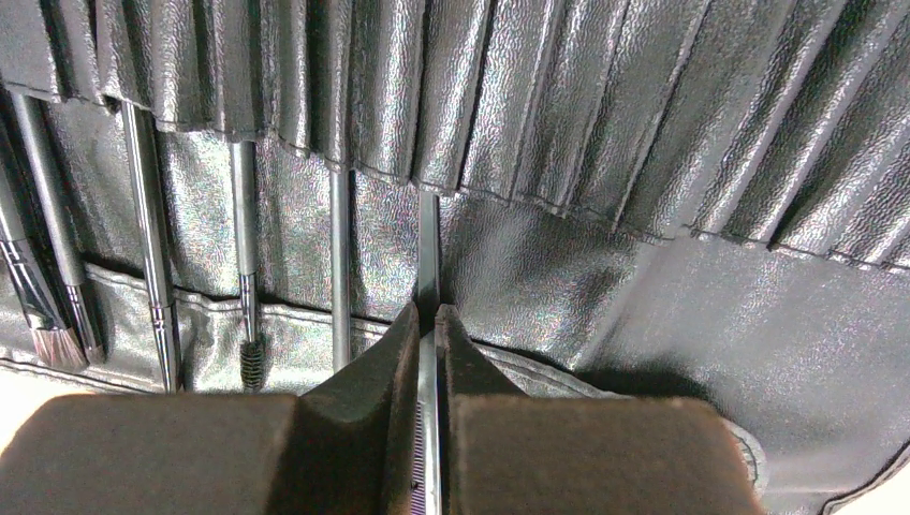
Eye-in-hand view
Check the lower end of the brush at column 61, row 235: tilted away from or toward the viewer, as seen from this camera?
Away
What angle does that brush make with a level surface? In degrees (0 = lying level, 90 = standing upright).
2°
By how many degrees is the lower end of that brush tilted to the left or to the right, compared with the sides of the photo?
Right by 15°
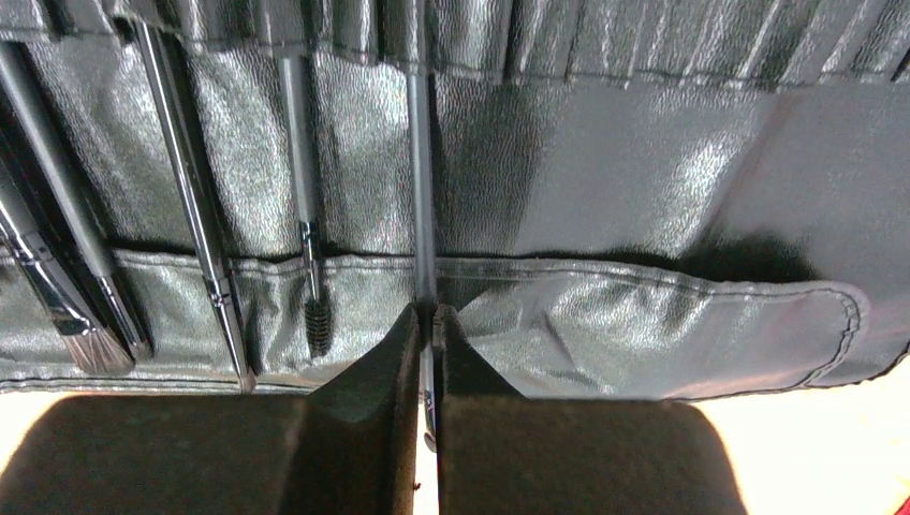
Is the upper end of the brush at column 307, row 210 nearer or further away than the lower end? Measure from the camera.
Nearer
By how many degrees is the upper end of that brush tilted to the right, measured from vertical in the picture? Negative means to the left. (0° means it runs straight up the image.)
-5
